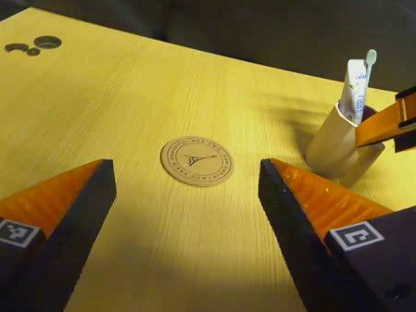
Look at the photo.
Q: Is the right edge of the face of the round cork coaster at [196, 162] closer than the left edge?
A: no
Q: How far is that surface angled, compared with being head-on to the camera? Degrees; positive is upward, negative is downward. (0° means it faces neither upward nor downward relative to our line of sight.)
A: 39
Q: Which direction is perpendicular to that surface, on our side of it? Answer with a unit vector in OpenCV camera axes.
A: x=0.26, y=-0.63, z=-0.73
